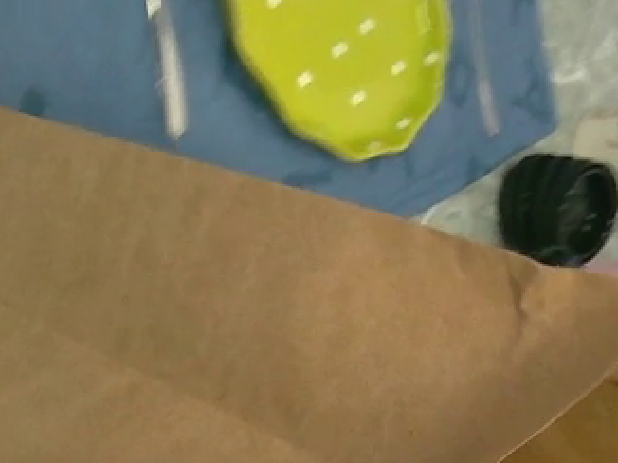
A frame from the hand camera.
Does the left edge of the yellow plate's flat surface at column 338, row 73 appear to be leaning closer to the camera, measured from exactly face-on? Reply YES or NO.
YES
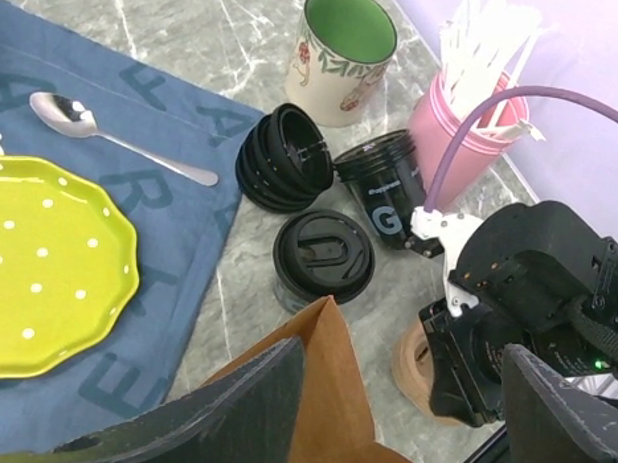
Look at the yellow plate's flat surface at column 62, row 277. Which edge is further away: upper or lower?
Upper.
